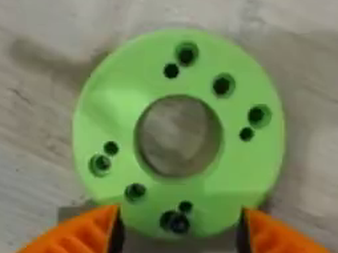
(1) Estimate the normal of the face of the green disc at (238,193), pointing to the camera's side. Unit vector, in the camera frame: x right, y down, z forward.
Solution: x=0.02, y=0.07, z=-1.00
